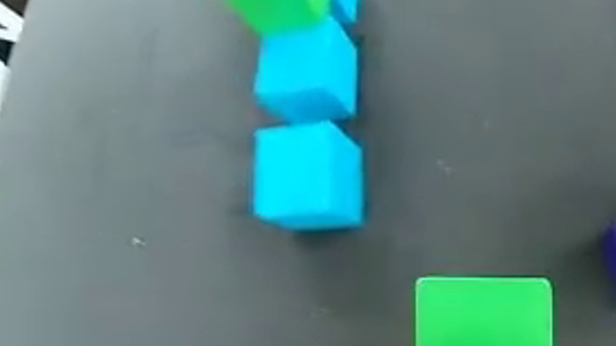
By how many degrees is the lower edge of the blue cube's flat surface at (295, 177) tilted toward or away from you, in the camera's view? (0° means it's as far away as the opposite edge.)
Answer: toward by 17 deg
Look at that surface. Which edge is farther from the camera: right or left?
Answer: left
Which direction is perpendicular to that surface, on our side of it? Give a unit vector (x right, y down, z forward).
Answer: [-0.42, -0.27, -0.87]
